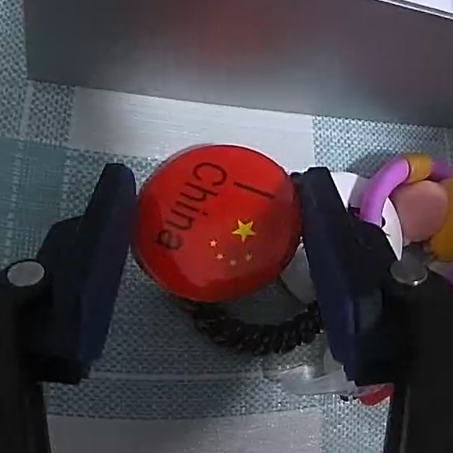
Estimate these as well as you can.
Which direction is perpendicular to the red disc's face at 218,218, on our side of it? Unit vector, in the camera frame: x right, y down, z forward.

x=-0.05, y=-0.32, z=-0.95

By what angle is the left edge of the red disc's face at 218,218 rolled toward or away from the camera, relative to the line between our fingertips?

5° away.

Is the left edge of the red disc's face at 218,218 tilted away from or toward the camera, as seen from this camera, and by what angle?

4° away.

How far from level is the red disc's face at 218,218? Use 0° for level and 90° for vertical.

24°.

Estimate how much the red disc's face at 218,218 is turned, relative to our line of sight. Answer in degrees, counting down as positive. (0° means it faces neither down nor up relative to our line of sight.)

-19

